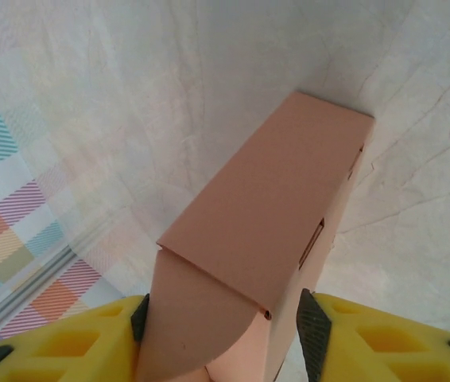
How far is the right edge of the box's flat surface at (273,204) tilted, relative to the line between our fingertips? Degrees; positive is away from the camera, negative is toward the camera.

1

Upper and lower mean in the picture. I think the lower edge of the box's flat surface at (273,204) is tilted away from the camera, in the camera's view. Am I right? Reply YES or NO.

NO

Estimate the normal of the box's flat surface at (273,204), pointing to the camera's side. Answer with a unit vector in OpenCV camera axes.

(0.00, -0.65, -0.76)

